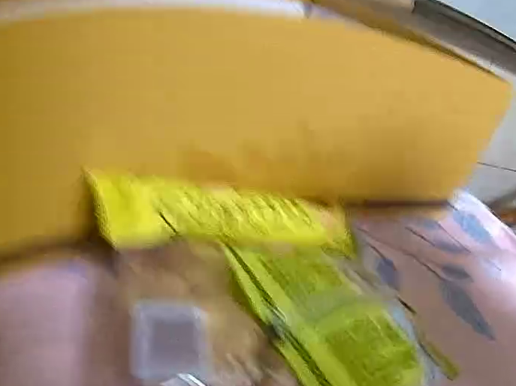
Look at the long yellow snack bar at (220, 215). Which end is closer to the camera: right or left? left
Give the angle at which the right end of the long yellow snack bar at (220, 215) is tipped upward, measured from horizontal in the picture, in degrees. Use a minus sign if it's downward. -5
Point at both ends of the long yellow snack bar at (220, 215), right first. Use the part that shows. (355, 234) and (85, 209)
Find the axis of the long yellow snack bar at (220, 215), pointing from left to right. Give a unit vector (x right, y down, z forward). [0.81, 0.13, 0.57]
